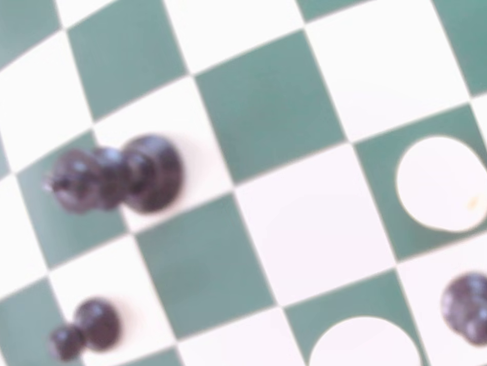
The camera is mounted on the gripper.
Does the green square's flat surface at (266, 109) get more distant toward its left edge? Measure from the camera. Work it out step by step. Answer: Normal (right, down, forward): (-0.24, 0.06, -0.97)
Result: Yes.
